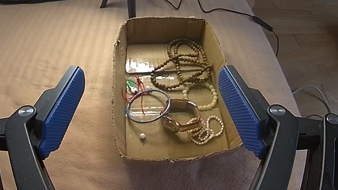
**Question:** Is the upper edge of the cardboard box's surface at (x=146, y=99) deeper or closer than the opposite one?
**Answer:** Deeper

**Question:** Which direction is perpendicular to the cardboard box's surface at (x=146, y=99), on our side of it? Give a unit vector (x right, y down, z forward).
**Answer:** (0.08, -0.50, -0.86)

